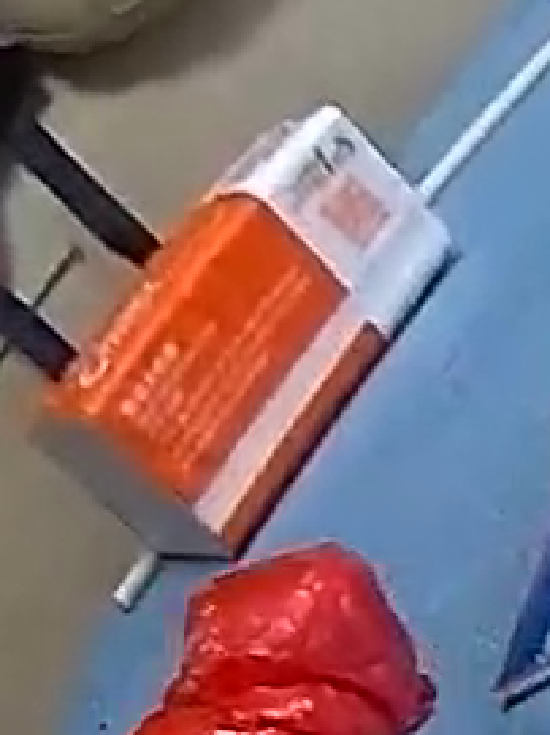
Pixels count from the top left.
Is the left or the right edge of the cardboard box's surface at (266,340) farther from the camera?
Right
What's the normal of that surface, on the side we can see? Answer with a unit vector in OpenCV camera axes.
(0.36, -0.08, -0.93)
